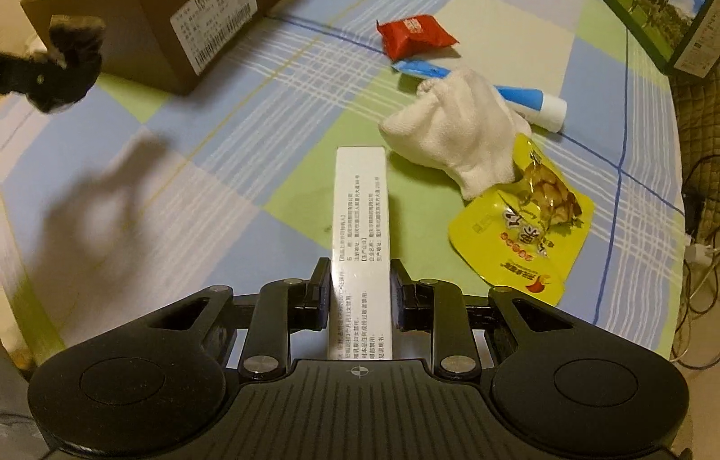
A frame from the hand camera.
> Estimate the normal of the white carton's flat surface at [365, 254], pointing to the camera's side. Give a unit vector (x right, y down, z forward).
(-0.03, -0.37, -0.93)
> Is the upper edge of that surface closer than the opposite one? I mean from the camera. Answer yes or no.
no
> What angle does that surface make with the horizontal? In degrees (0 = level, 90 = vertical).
2°
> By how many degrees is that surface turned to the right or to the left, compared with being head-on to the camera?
left by 1°
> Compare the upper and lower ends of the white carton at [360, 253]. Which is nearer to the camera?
lower
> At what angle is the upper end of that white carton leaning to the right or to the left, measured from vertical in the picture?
0°
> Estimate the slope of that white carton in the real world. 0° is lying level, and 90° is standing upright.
1°
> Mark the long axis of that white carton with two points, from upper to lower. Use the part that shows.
[360, 146] and [360, 359]
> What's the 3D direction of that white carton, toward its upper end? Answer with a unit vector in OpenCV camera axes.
(0.00, -0.93, 0.38)
